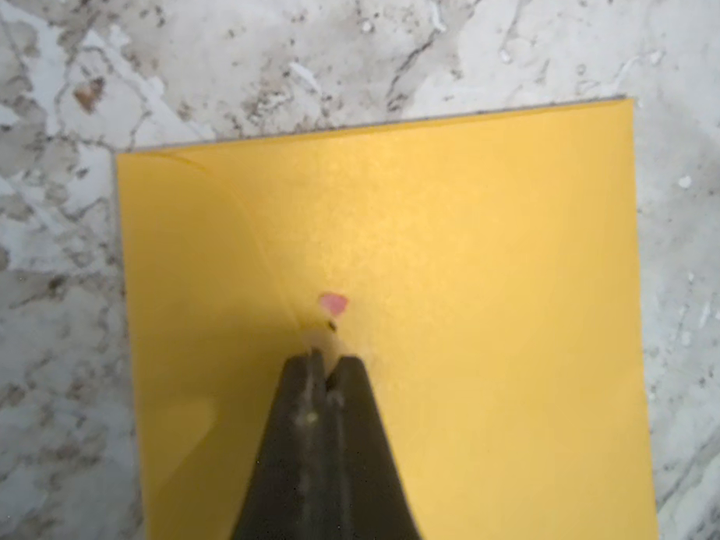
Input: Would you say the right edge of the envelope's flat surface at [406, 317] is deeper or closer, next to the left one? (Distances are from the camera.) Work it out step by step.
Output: Normal (right, down, forward): [0.35, 0.32, -0.88]
Result: Deeper.
